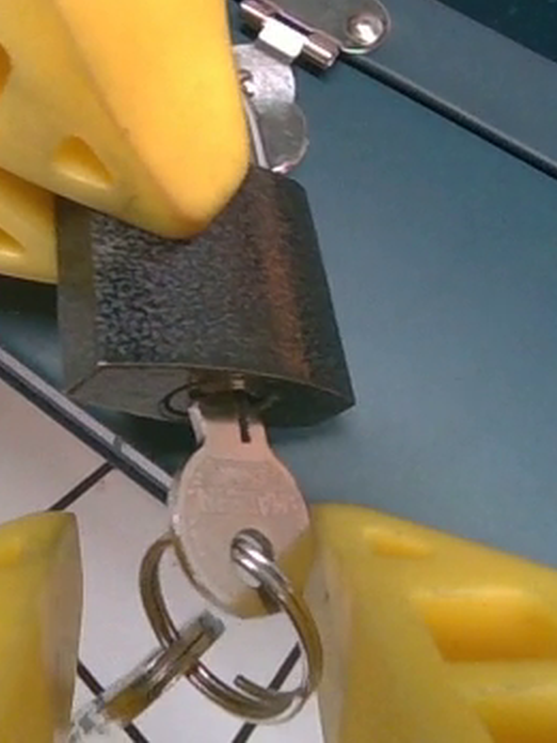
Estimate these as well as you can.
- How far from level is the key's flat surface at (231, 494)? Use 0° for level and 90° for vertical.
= 31°.
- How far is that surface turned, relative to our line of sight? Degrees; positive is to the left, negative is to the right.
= -26
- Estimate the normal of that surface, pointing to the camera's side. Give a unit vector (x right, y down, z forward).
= [0.49, -0.10, -0.87]
